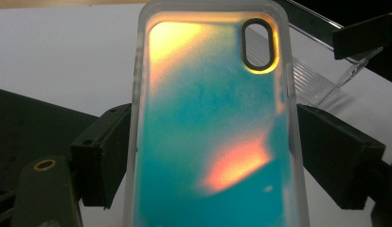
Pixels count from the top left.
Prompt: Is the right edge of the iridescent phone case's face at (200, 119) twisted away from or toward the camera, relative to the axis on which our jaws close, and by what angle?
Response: Toward by 3 degrees

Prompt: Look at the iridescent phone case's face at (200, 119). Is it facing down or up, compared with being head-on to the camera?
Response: Up

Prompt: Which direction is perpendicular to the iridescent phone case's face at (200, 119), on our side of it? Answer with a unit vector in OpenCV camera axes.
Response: (-0.03, -0.22, -0.97)

